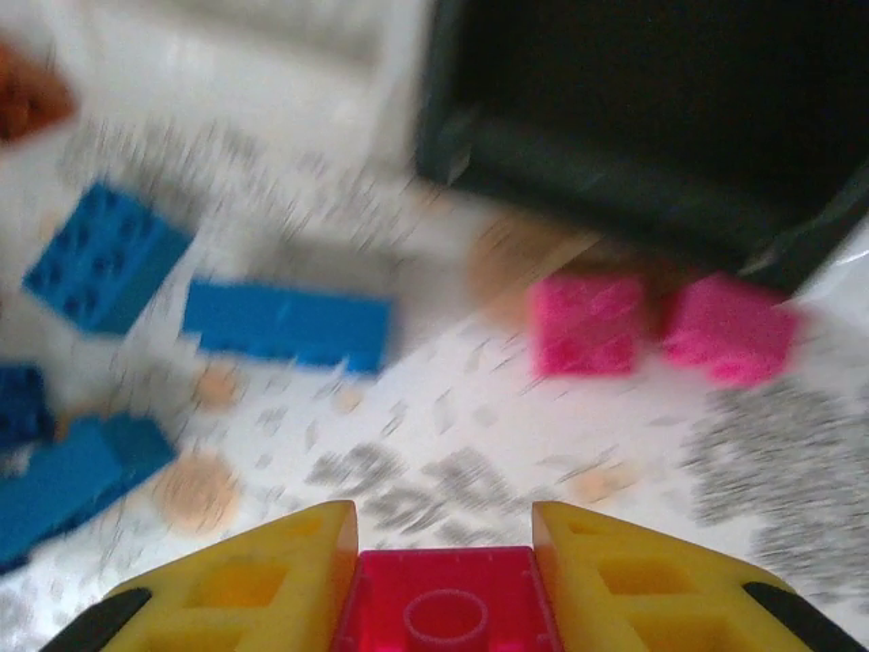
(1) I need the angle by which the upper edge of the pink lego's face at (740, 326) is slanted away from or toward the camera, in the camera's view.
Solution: away from the camera by 6°
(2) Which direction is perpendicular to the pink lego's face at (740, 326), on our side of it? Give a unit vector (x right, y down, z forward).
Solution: x=-0.11, y=-0.09, z=-0.99
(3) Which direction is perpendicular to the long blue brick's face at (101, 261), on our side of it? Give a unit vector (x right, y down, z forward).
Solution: x=-0.05, y=-0.07, z=-1.00
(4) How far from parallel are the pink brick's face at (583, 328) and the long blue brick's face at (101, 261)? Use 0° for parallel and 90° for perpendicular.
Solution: 7°
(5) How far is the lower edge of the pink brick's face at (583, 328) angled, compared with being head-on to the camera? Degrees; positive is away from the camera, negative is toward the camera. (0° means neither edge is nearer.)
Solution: -4
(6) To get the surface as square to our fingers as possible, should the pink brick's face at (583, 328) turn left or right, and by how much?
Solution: turn it right by 11°
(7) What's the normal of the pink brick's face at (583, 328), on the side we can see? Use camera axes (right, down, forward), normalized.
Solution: x=-0.17, y=-0.07, z=-0.98
